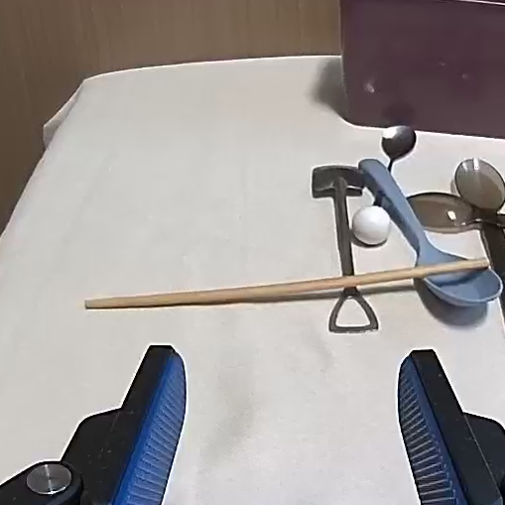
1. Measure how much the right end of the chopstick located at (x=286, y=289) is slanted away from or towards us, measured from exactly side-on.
Towards by 1°.
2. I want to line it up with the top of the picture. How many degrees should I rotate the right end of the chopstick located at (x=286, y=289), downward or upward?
Turn it down by 6°.
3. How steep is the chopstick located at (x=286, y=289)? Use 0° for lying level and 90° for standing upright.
4°.
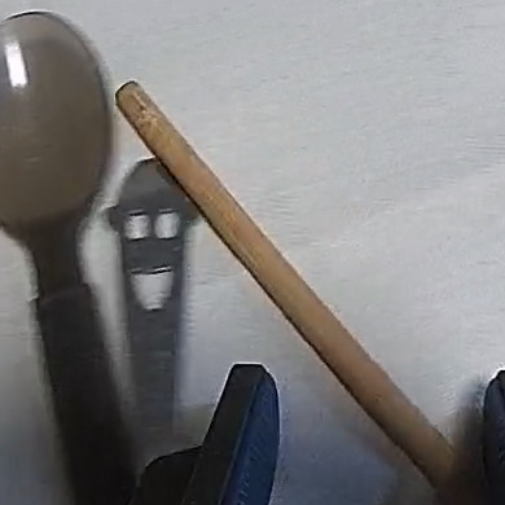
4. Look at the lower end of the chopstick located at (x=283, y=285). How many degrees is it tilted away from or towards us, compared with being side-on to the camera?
Towards by 23°.
